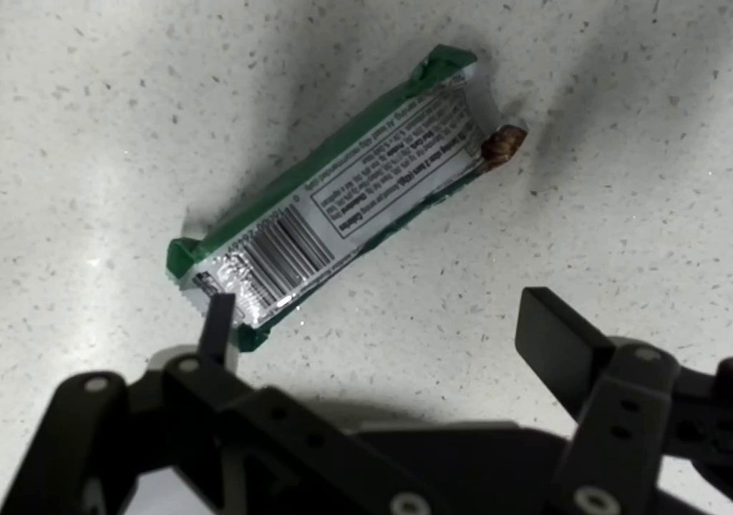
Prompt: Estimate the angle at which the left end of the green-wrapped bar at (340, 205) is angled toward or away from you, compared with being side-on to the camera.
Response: 0 deg.

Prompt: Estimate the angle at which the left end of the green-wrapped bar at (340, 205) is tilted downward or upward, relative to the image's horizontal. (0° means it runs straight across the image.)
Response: 38 deg down.

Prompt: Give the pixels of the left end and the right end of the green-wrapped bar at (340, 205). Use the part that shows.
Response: (200, 316) and (496, 82)

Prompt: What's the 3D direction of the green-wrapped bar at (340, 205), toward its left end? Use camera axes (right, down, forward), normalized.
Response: [-0.79, 0.61, 0.03]

